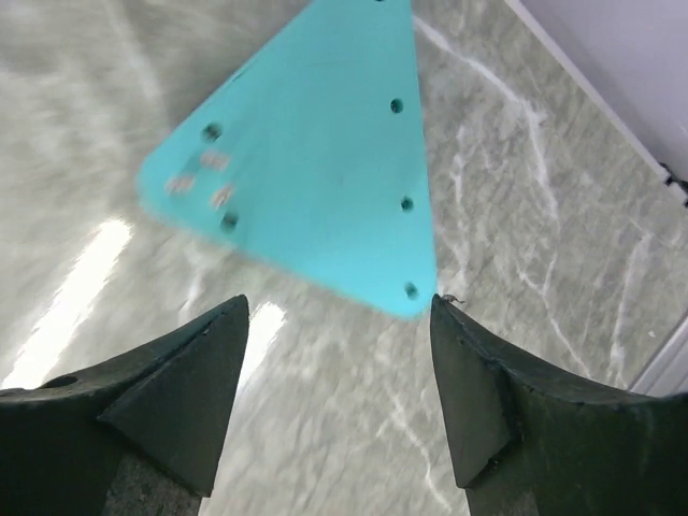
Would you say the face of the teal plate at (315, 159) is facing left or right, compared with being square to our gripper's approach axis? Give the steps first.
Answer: Normal (right, down, forward): (0.32, 0.24, -0.92)
Fingers: (0.02, -0.77, 0.64)
Result: Right.
